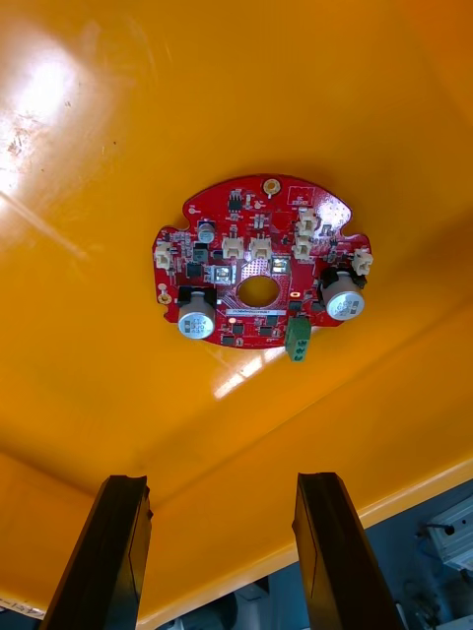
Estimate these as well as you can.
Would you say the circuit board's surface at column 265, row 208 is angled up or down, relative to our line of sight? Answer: down
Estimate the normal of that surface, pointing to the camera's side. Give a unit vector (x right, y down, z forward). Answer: (0.04, 0.68, -0.74)
